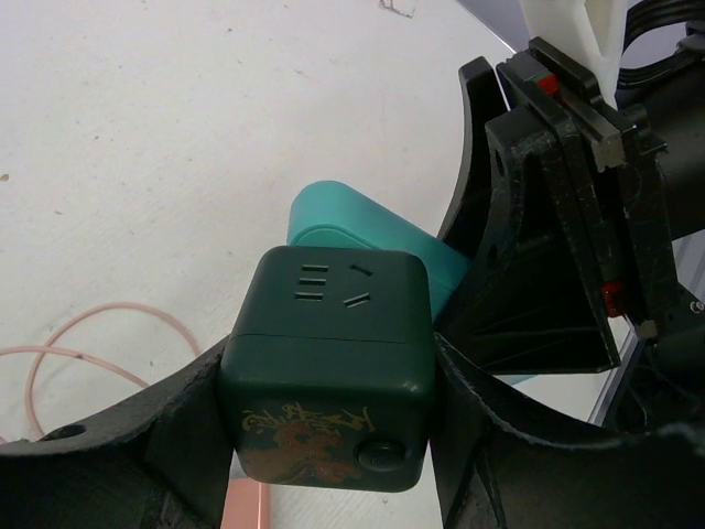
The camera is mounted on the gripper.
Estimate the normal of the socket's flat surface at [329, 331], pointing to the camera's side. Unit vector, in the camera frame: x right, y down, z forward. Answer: x=0.01, y=-0.75, z=-0.66
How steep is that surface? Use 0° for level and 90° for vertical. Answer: 31 degrees
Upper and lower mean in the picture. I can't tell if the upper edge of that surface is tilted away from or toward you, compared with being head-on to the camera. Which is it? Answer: away
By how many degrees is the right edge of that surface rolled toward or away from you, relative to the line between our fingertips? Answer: 0 degrees
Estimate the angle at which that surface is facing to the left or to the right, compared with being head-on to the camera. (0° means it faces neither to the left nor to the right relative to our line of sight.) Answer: left by 2 degrees
